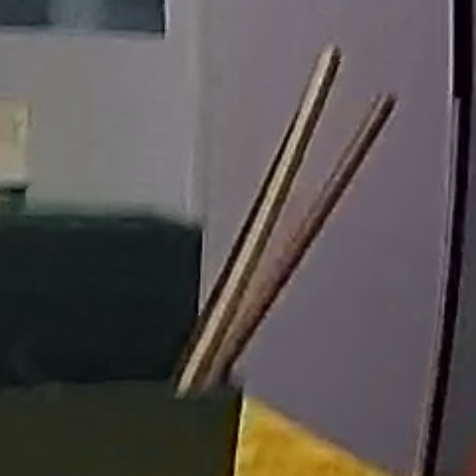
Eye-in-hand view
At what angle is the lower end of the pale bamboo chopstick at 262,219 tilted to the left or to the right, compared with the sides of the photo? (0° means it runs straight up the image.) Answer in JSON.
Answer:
{"direction": "left", "degrees": 24}
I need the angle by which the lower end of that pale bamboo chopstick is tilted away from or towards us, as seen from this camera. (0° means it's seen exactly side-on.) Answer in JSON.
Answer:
{"direction": "towards", "degrees": 23}
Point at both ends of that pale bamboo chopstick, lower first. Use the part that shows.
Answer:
182,390 and 334,47
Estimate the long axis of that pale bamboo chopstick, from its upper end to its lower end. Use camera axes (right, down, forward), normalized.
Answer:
x=-0.41, y=0.83, z=-0.36
